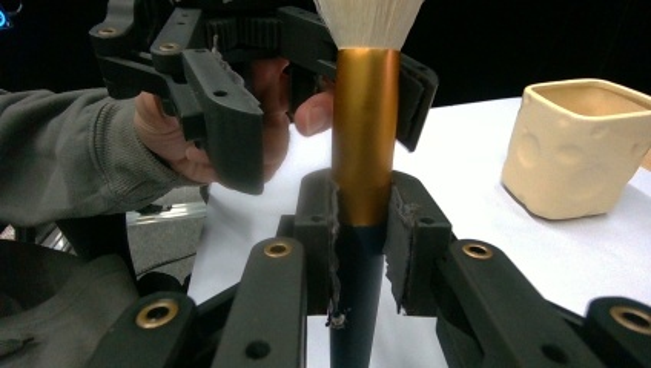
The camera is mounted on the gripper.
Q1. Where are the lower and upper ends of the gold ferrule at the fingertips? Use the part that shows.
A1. (363,225) and (366,48)

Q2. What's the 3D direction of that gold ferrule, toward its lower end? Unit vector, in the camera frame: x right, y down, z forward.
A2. [0.01, 0.97, 0.25]

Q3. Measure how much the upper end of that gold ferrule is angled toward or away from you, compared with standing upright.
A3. away from me by 22°

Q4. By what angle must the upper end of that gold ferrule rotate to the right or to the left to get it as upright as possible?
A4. turn it to the left by 5°

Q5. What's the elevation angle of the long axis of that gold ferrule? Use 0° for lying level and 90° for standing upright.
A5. 68°

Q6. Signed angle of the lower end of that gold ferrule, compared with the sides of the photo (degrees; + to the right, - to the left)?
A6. -1

